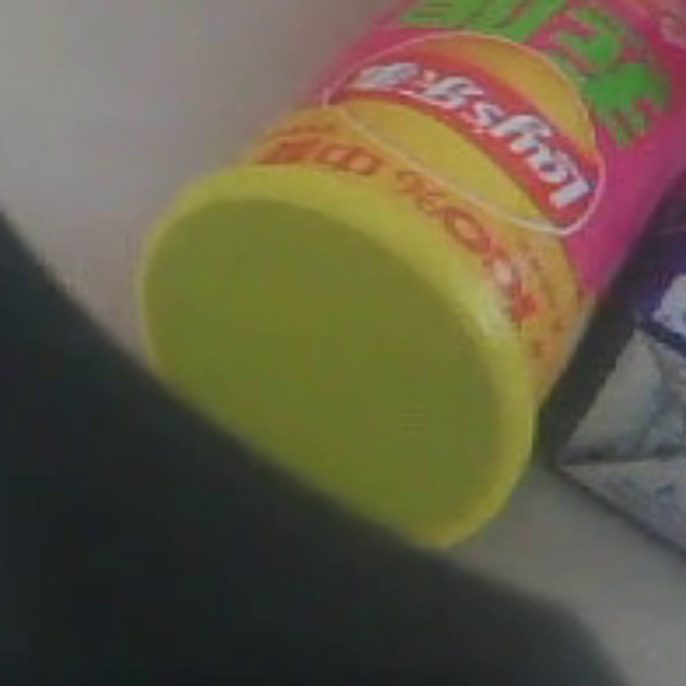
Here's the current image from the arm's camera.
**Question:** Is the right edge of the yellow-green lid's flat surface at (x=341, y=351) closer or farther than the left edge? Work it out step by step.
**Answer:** Normal (right, down, forward): [-0.42, 0.55, -0.73]
Result: closer

